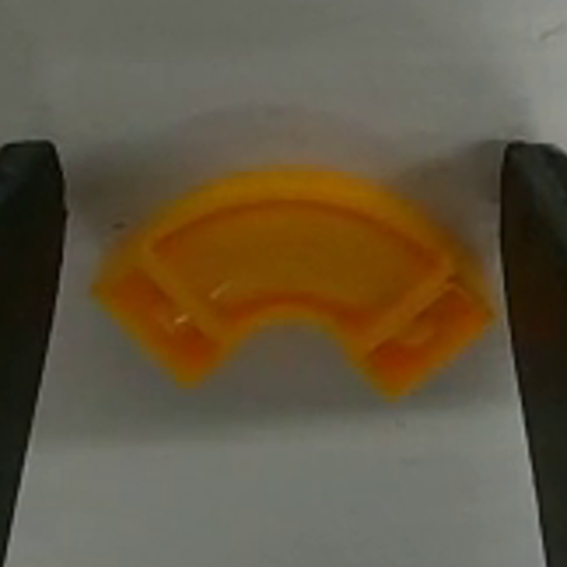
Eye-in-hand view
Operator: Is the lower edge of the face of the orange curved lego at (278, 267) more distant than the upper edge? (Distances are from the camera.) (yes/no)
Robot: yes
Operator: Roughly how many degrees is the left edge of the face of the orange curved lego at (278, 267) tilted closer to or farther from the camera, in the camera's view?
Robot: 4° farther
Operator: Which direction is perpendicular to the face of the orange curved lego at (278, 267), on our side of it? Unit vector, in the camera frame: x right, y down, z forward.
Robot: [-0.06, 0.37, -0.93]
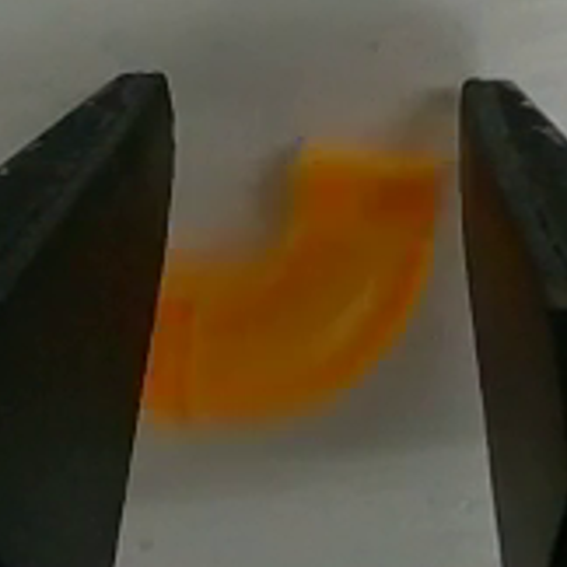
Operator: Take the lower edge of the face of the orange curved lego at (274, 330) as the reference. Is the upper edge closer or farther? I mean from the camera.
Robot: closer
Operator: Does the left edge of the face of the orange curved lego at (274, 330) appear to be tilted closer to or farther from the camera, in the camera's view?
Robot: farther
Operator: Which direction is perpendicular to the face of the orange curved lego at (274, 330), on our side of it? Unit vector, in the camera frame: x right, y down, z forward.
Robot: [-0.13, 0.30, -0.95]
